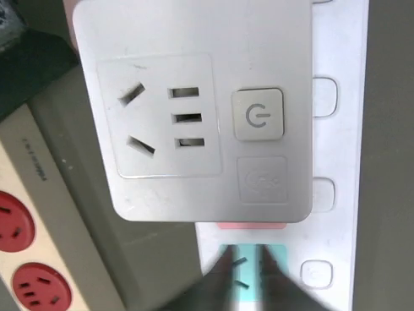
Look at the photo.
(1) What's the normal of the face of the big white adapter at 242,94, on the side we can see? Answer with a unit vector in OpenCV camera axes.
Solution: [-0.25, 0.21, -0.94]
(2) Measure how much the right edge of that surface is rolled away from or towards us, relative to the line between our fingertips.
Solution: Towards by 7 degrees
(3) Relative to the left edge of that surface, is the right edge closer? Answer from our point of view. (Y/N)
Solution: Y
